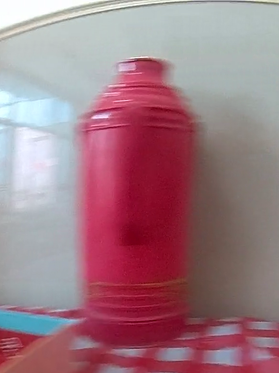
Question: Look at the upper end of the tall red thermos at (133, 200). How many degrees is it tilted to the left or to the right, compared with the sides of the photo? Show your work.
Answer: Ends: upper (143, 57); lower (134, 346)
Result: 2 degrees to the right

